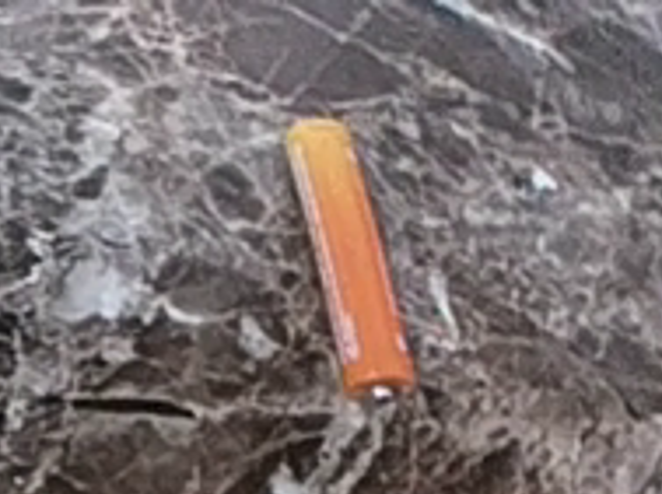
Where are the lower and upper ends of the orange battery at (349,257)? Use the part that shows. (383,393) and (309,121)
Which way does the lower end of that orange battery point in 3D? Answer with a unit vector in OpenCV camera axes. (0.20, 0.86, -0.47)
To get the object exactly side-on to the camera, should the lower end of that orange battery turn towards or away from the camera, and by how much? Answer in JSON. {"turn": "away", "degrees": 28}
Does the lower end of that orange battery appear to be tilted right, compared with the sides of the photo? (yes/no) yes
